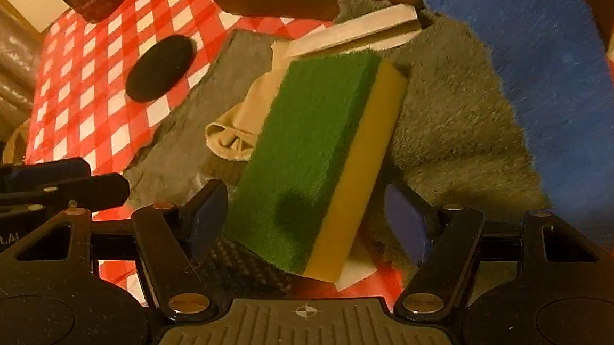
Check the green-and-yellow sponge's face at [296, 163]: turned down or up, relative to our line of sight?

up

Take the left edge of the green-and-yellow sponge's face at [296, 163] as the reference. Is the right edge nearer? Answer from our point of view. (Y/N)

Y

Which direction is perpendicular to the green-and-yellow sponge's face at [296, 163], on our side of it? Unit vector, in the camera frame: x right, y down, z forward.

(-0.67, -0.33, -0.66)

